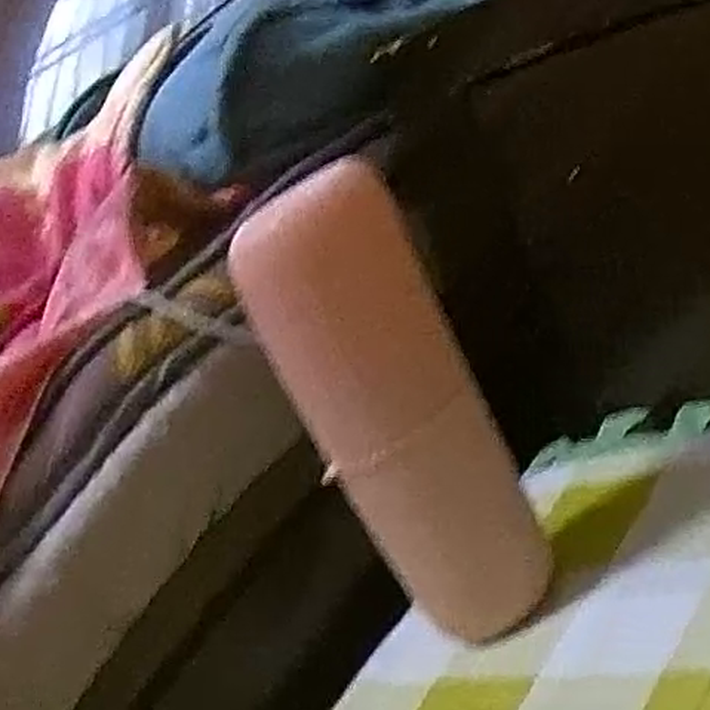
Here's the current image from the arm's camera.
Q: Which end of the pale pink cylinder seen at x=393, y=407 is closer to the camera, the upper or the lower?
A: the upper end
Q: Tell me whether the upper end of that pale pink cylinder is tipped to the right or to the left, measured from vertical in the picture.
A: to the left
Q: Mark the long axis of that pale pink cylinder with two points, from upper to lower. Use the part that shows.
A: x=297, y=182 and x=507, y=630
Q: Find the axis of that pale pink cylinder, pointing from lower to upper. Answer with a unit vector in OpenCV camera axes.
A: x=-0.46, y=-0.85, z=-0.26
